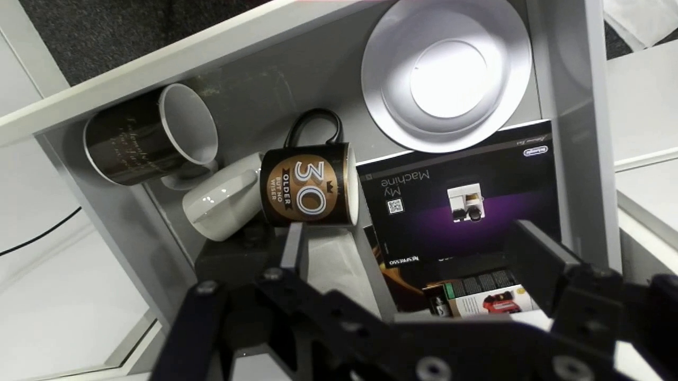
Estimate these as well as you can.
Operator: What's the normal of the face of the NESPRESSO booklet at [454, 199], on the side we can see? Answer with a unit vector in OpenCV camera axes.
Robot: [-0.14, 0.40, -0.91]
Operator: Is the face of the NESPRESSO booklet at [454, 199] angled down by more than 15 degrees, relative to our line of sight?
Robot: Yes.
